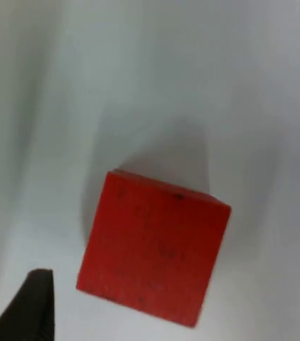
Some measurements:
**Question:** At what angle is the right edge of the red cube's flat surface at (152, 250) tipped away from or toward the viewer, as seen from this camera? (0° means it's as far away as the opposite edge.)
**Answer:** 1° away from the viewer

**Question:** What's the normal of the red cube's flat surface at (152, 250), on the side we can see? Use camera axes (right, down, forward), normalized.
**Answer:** x=0.02, y=0.00, z=-1.00

